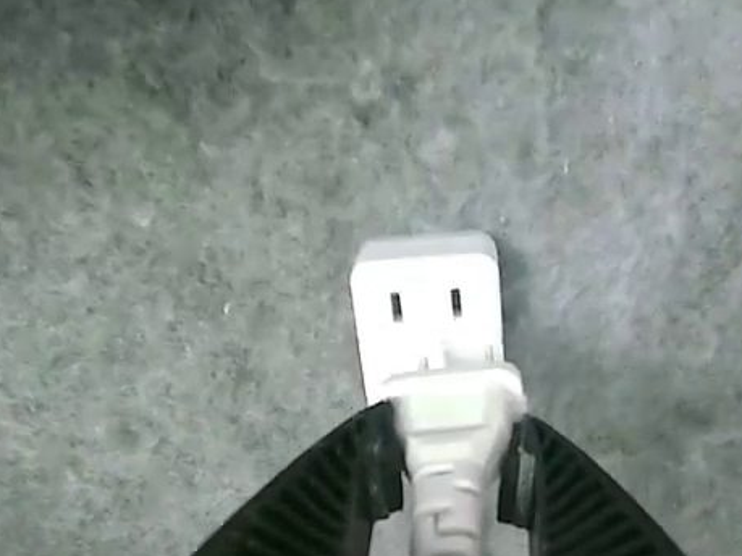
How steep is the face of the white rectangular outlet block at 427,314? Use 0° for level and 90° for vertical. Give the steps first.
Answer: Normal (right, down, forward): (-0.16, 0.21, -0.96)
Up: (-0.11, 0.35, -0.93)
Result: 9 deg
